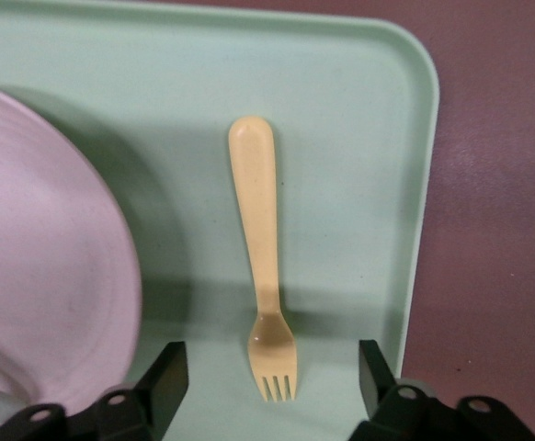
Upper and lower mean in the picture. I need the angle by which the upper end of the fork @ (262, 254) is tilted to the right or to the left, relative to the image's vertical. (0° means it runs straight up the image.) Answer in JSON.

{"direction": "left", "degrees": 5}

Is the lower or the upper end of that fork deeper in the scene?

lower

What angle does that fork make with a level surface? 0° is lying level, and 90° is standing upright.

0°

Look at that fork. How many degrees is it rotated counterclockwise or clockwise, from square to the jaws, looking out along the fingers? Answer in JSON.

{"direction": "CCW", "degrees": 3}

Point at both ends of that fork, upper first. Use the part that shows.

(249, 116) and (275, 401)

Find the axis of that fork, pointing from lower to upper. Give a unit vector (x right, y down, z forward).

x=-0.09, y=-0.98, z=-0.16

